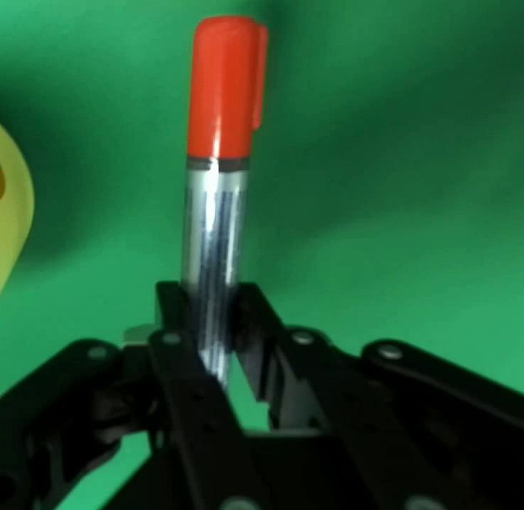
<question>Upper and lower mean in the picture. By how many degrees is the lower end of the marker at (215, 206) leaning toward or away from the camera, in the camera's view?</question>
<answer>Away by 12 deg.</answer>
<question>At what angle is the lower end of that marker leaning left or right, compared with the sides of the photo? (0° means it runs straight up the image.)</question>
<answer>Left by 4 deg.</answer>
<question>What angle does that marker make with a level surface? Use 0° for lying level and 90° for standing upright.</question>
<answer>15 deg.</answer>
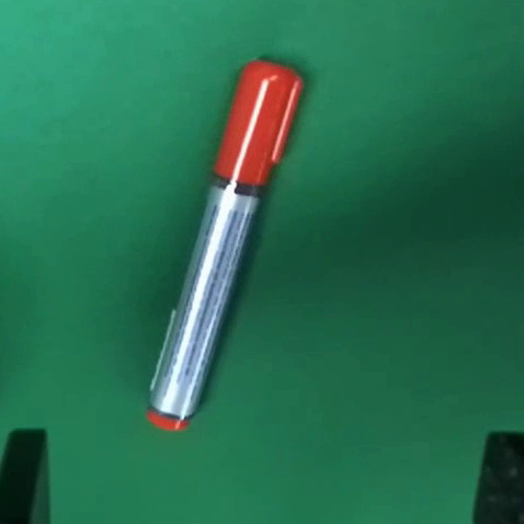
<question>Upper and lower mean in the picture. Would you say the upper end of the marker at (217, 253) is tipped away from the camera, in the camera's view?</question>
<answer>No.</answer>
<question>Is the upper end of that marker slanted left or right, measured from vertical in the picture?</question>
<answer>Right.</answer>
